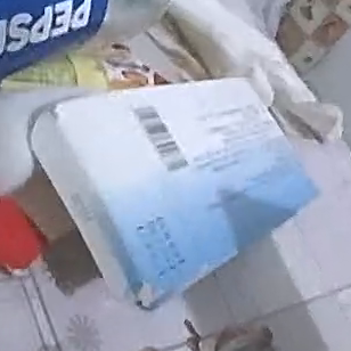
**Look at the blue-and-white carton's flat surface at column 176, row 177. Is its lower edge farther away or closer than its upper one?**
Closer

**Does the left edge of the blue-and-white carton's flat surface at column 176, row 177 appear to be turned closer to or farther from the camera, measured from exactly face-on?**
Closer

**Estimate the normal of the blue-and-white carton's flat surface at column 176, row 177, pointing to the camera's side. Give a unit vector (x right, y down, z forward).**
(0.69, -0.52, -0.50)

